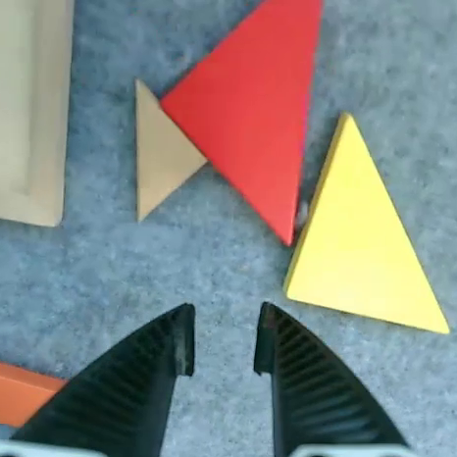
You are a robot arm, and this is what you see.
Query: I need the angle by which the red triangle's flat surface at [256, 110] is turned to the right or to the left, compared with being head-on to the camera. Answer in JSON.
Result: {"direction": "right", "degrees": 4}
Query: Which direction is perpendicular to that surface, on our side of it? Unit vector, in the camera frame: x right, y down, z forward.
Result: x=0.01, y=0.30, z=-0.95
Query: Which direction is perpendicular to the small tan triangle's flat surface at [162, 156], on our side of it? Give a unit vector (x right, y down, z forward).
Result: x=0.03, y=0.34, z=-0.94
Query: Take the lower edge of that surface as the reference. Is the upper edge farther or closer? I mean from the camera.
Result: closer
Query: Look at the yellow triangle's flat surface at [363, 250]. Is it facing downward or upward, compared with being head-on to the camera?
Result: down
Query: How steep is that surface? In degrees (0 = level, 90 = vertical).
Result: 2 deg
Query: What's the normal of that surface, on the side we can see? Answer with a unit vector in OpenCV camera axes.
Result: x=0.03, y=0.31, z=-0.95
